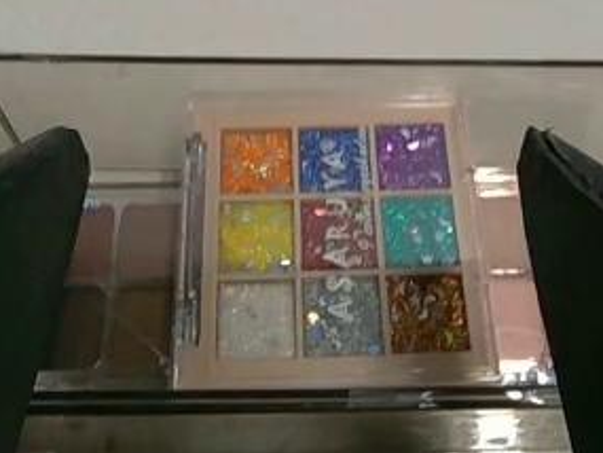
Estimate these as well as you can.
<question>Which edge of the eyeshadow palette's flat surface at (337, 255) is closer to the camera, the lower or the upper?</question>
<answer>Lower.</answer>
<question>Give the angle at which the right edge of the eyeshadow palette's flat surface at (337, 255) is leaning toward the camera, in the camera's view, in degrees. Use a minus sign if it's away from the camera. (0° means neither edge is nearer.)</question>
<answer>-3</answer>
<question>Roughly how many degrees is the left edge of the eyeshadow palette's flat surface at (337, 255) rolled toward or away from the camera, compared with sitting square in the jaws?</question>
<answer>Toward by 2°.</answer>
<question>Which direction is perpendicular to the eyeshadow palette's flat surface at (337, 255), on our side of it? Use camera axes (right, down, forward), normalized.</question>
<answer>x=0.00, y=-0.33, z=-0.94</answer>
